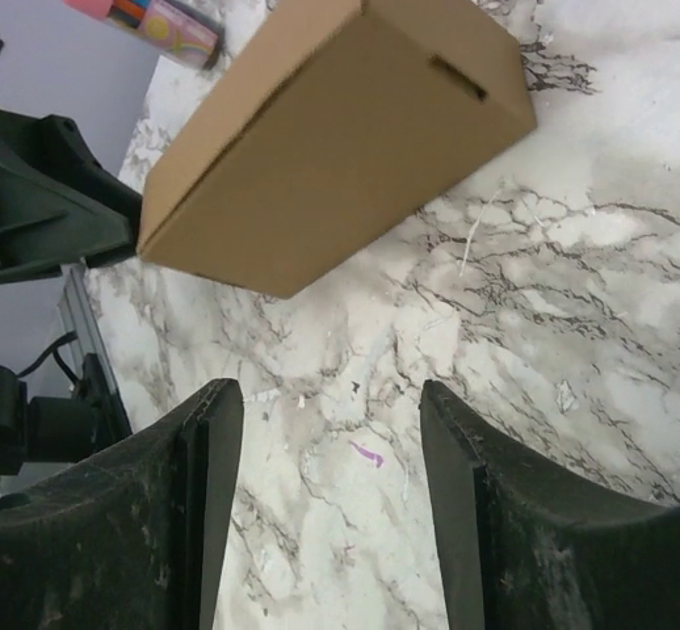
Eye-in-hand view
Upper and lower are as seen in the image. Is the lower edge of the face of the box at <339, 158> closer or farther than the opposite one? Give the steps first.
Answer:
Normal (right, down, forward): x=0.13, y=0.91, z=-0.40
Result: farther
